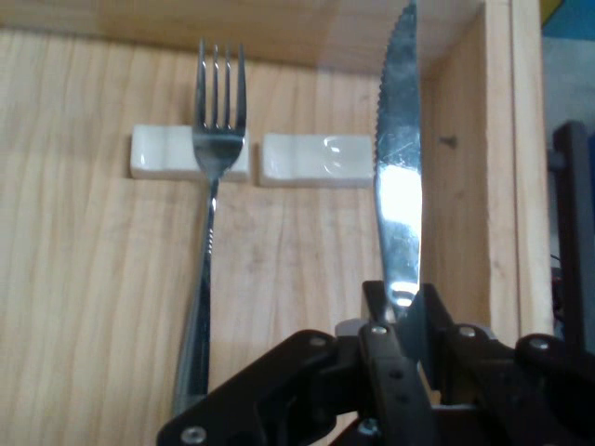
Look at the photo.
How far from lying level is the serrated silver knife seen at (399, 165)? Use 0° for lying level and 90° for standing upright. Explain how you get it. Ends: upper (399, 1); lower (401, 318)
Axis, lower to upper (right, down, forward): [0.01, -1.00, 0.09]
Up: [0.10, -0.27, -0.96]
Result: 11 degrees
